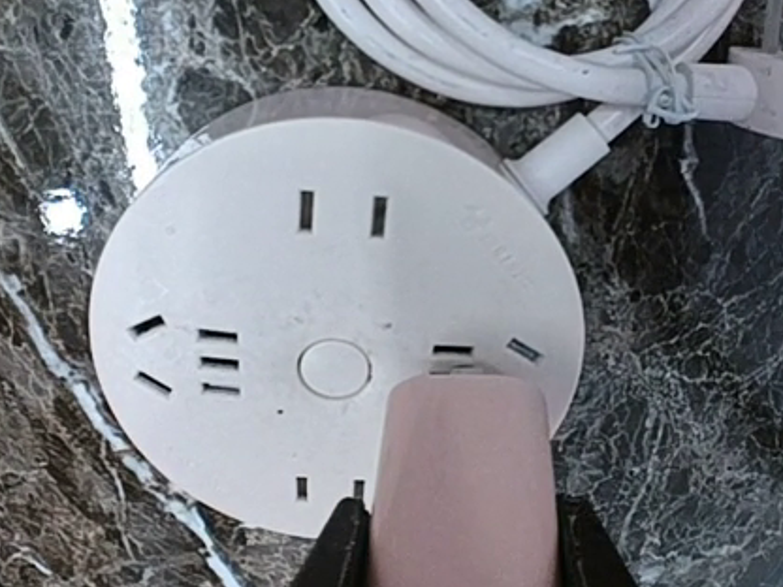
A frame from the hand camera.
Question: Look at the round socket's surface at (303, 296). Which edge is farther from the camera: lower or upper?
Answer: lower

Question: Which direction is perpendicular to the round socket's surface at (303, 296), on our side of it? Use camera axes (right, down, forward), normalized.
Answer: (0.02, 0.46, -0.89)

